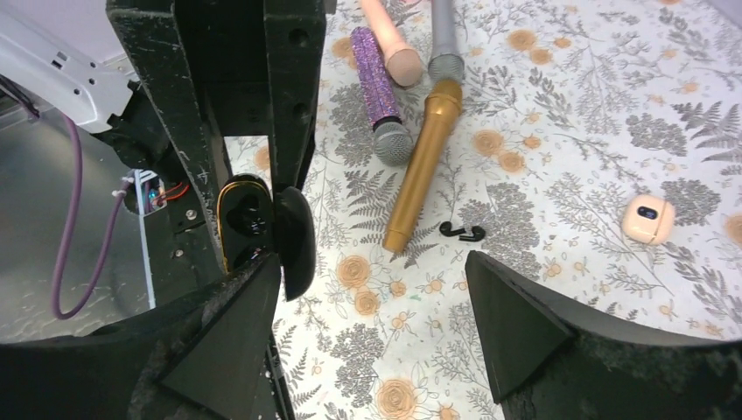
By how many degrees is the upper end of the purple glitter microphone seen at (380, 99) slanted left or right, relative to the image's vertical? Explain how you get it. Ends: upper (359, 27); lower (399, 165)
Result: left by 16°
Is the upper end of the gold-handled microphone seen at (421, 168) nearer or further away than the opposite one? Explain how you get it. Ends: upper (451, 80); lower (392, 251)
Axis, lower to upper (right, down, forward): (0.34, -0.91, 0.25)
Result: further away
